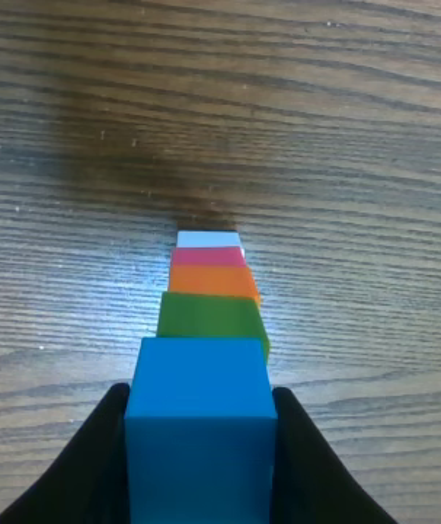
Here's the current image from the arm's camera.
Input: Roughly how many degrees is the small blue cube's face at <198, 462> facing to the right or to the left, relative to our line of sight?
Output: 2° right
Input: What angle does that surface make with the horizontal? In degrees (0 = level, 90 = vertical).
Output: 3°
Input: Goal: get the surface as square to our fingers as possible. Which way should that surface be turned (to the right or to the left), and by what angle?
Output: turn it 6° left
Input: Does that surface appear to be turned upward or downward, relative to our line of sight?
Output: down
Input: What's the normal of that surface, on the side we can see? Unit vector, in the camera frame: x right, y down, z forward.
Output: x=0.07, y=0.23, z=-0.97
